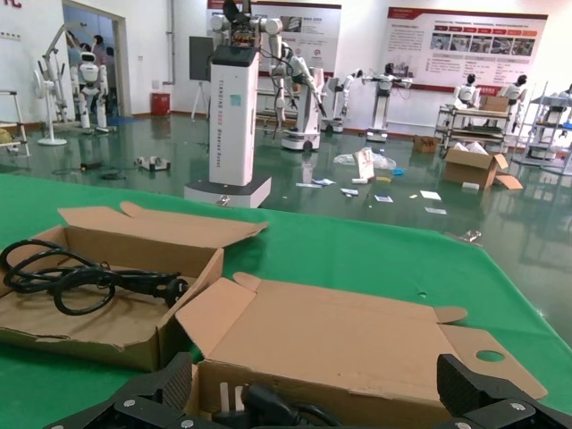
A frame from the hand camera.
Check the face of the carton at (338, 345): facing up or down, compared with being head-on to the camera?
up
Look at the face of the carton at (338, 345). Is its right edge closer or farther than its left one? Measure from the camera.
farther
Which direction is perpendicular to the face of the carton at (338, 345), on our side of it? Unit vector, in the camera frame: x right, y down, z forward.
x=0.13, y=-0.98, z=-0.15
